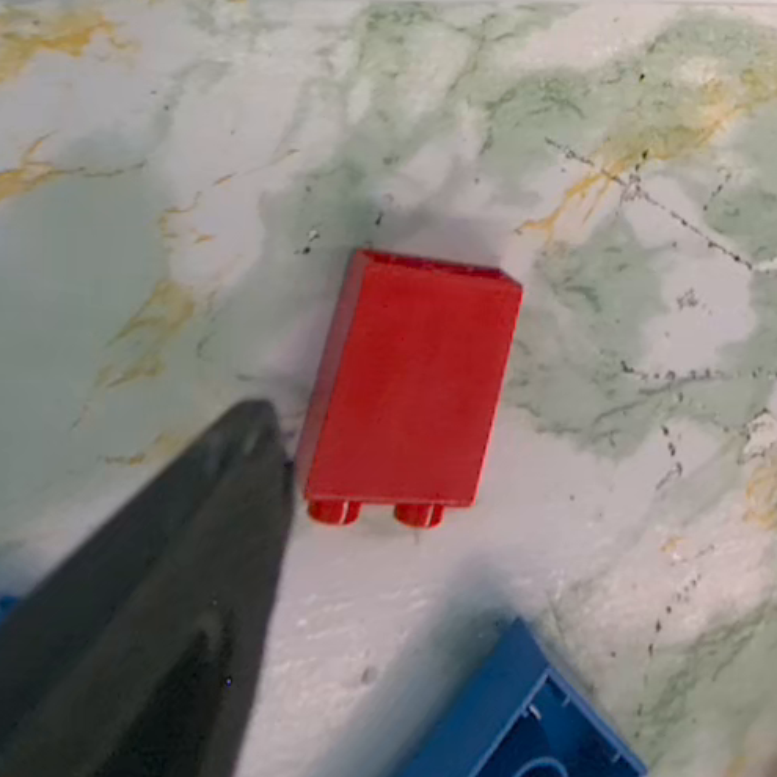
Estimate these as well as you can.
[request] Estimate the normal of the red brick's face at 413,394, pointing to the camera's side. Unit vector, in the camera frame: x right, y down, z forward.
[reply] x=0.19, y=0.29, z=-0.94
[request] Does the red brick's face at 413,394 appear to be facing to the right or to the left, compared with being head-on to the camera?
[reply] right
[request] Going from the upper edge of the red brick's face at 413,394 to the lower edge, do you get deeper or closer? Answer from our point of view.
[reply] deeper
